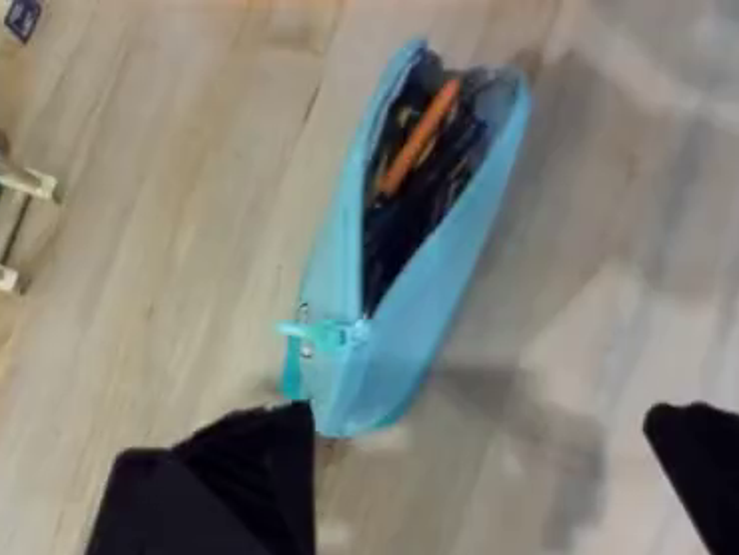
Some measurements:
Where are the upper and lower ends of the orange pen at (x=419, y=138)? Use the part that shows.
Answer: (x=458, y=78) and (x=382, y=195)
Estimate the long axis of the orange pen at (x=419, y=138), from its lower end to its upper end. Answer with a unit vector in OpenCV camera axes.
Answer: (0.54, -0.83, 0.16)
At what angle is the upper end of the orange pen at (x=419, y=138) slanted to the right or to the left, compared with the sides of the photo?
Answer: Right by 33°
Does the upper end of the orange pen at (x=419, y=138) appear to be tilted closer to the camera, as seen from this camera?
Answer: No
